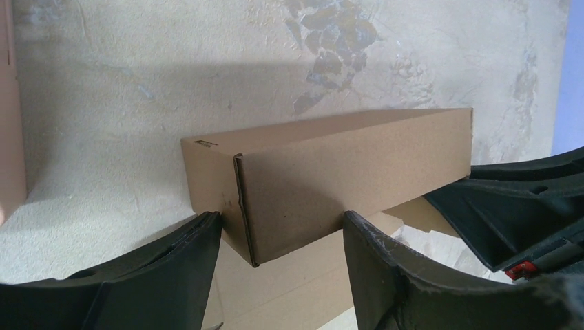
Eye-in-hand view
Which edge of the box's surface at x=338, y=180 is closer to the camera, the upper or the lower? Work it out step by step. Normal (right, down, forward): (0.54, 0.09, -0.84)
Result: the upper edge
